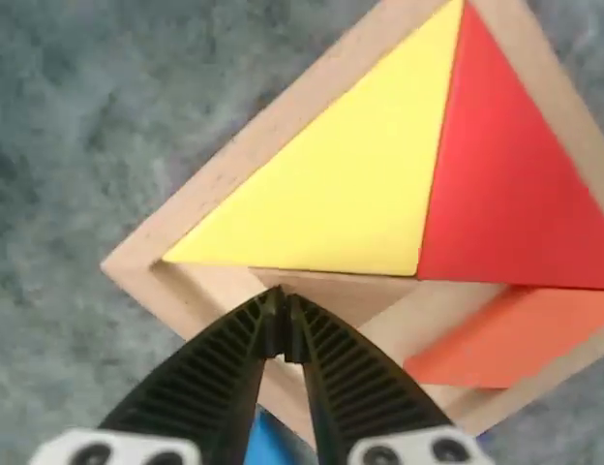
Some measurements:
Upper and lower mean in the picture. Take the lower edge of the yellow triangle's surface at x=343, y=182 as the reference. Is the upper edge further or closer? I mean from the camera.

Closer

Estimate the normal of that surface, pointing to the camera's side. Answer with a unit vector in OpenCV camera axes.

x=0.02, y=0.39, z=-0.92

